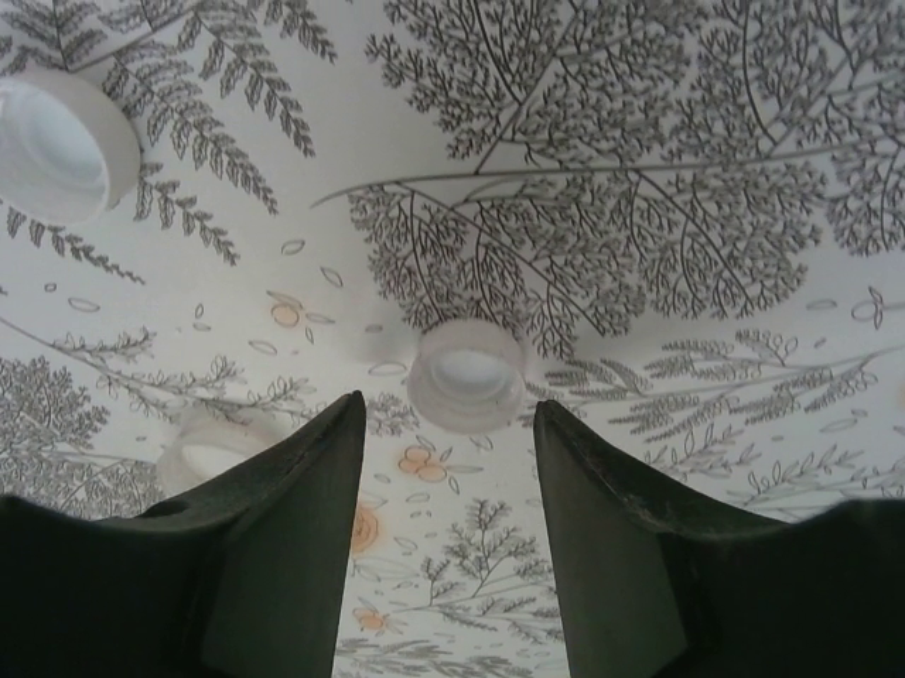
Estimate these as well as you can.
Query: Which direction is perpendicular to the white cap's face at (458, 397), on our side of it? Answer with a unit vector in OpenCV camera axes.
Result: (-0.03, 0.51, -0.86)
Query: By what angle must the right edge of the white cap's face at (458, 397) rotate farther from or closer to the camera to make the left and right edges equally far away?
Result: turn it farther from the camera by 1 degree
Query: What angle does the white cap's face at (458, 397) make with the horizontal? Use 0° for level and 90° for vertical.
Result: 6 degrees
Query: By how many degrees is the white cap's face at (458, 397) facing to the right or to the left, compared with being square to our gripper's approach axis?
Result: to the left by 1 degree
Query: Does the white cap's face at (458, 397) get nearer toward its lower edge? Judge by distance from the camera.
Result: no
